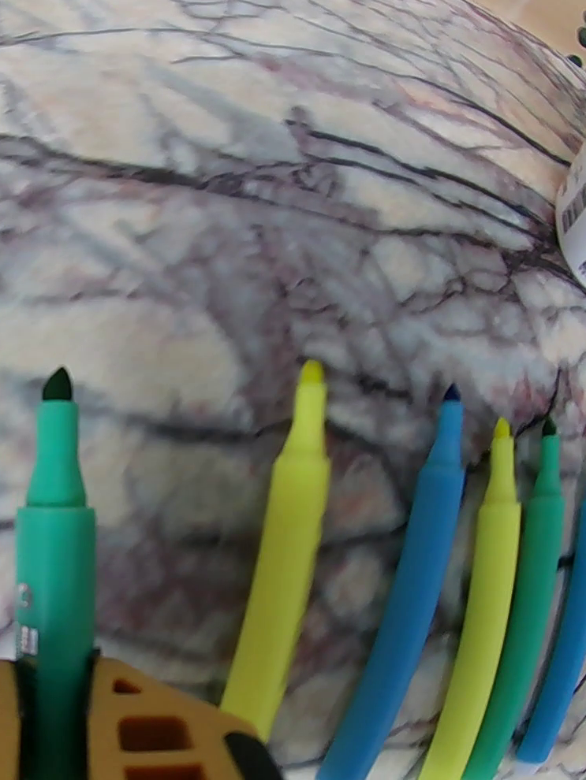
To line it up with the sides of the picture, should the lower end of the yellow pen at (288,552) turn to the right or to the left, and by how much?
Turn it right by 12°.
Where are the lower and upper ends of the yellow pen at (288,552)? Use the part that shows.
(236,735) and (317,360)
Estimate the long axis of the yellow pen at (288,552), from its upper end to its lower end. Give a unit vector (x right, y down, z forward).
[-0.11, 0.94, -0.32]
